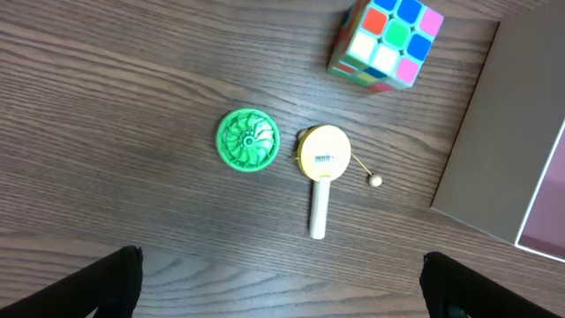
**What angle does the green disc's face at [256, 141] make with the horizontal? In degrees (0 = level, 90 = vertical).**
1 degree

